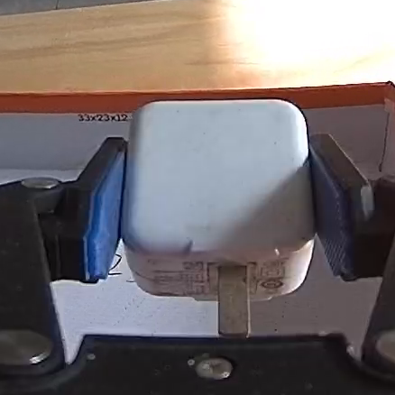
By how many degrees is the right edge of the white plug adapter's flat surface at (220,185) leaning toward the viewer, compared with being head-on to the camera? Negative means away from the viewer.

1

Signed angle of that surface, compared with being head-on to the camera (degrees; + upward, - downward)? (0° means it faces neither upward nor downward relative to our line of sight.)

30

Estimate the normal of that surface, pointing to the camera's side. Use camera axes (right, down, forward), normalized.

x=-0.05, y=-0.48, z=-0.87

